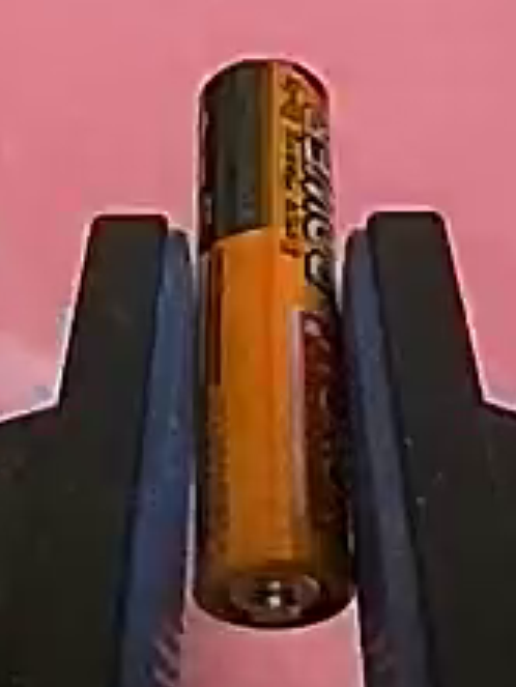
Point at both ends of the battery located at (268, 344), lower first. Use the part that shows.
(274, 627) and (261, 60)
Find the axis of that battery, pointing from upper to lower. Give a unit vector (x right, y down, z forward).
x=0.01, y=0.81, z=-0.59
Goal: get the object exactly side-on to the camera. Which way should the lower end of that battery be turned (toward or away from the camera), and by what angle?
Turn it 37° away from the camera
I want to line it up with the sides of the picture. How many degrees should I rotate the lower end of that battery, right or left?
Turn it 1° left
